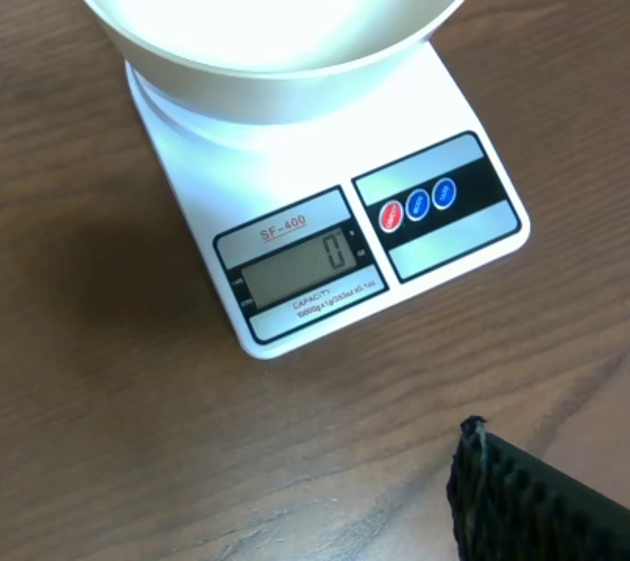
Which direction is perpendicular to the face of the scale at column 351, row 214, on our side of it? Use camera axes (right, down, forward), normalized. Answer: (0.19, -0.16, -0.97)
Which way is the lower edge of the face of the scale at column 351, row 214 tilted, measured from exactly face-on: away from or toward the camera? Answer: Toward.
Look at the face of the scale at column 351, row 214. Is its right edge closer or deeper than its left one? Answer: Deeper.
